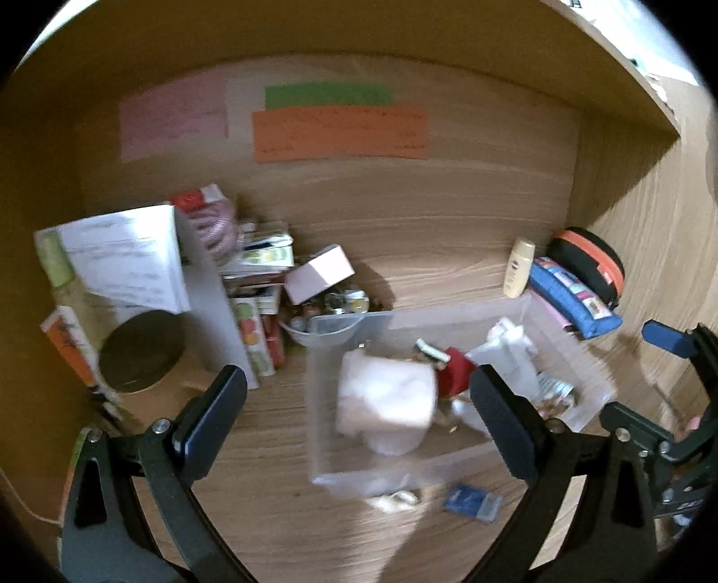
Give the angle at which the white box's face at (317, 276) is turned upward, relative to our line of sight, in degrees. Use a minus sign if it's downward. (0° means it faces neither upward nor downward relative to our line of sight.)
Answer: -12
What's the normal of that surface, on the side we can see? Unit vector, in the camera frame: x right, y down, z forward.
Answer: x=0.15, y=0.25, z=-0.96
